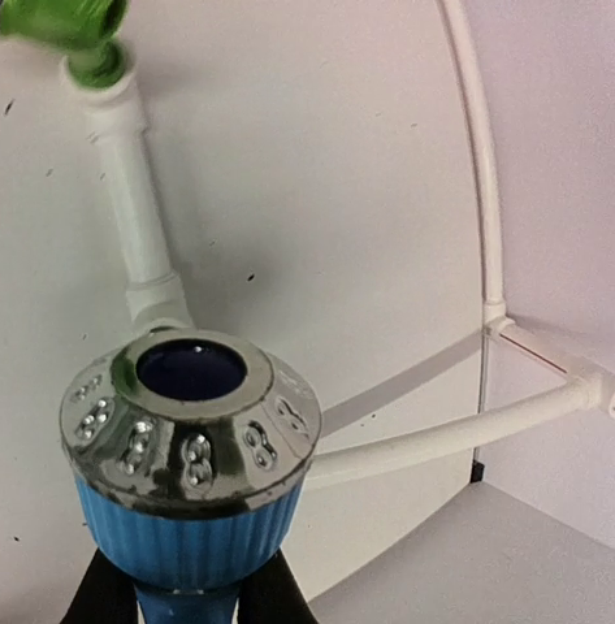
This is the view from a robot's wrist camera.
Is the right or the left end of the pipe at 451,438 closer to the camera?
Left.

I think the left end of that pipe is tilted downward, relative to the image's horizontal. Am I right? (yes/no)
Yes.

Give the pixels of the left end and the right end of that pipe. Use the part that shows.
302,475 and 597,387

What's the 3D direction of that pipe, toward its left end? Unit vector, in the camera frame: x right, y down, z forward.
(-0.97, 0.18, -0.18)

